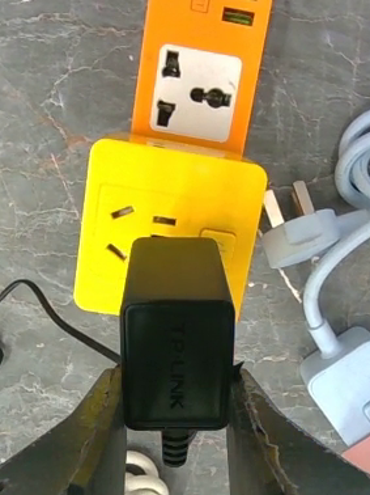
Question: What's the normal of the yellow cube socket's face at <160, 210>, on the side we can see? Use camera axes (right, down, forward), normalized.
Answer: [0.05, 0.20, -0.98]

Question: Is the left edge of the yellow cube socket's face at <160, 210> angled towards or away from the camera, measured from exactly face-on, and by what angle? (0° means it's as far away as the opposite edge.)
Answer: towards the camera by 1 degree

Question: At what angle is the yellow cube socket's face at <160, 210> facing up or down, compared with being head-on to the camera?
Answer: down by 8 degrees

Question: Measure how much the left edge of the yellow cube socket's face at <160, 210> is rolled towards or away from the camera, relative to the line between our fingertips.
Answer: towards the camera by 3 degrees

